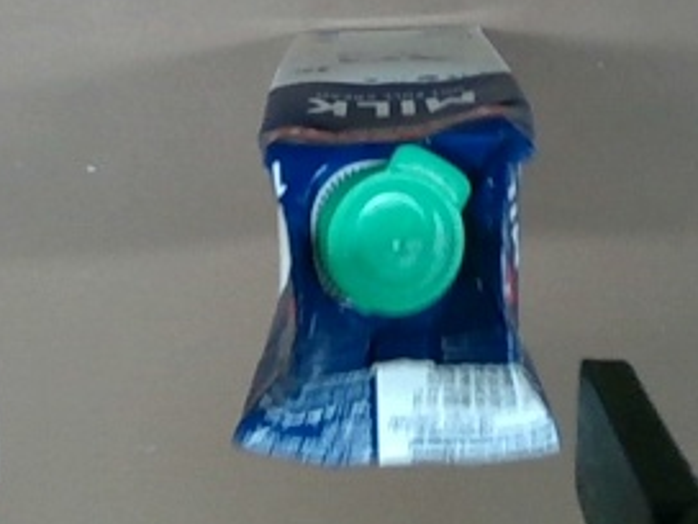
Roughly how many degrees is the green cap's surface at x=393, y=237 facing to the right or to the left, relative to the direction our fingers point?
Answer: 1° right.
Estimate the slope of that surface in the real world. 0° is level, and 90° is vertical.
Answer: 6°.
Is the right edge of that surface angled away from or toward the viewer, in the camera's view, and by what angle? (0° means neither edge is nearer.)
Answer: 4° away.
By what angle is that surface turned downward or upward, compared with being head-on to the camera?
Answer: 13° down.
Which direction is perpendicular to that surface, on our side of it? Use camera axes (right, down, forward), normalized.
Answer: [0.02, 0.25, -0.97]
